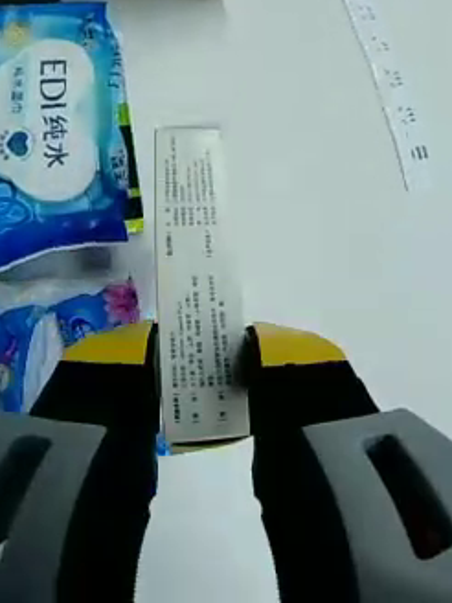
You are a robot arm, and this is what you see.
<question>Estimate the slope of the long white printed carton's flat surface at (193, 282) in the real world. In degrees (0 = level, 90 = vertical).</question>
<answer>20°</answer>
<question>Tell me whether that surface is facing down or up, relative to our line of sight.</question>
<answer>Up</answer>
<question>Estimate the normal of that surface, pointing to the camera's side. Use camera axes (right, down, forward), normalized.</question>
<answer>(0.11, -0.22, -0.97)</answer>
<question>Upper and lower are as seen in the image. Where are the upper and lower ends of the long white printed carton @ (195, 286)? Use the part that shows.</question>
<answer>(185, 126) and (207, 444)</answer>
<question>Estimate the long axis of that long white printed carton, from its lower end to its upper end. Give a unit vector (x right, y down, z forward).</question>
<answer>(-0.09, -0.97, 0.22)</answer>
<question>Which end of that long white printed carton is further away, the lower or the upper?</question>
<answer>Upper</answer>
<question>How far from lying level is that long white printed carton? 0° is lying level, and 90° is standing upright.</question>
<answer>17°</answer>
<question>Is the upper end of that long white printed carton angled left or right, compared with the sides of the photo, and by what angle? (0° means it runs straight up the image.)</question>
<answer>Left by 4°</answer>
